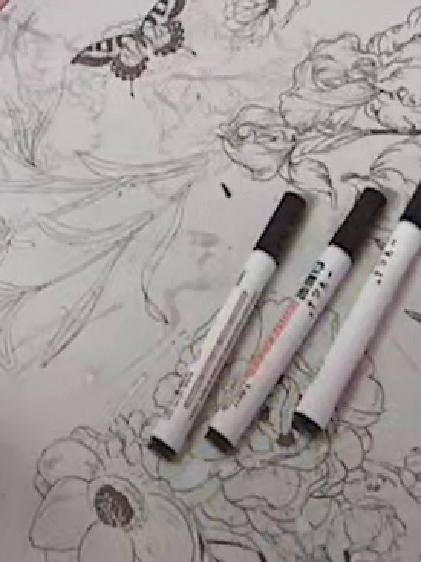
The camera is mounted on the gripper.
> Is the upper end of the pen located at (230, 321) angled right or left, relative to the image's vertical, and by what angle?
right by 28 deg
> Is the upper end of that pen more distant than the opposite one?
yes
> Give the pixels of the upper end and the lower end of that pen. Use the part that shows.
(298, 193) and (160, 454)
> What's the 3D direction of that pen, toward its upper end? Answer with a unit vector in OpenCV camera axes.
x=0.49, y=-0.82, z=0.31
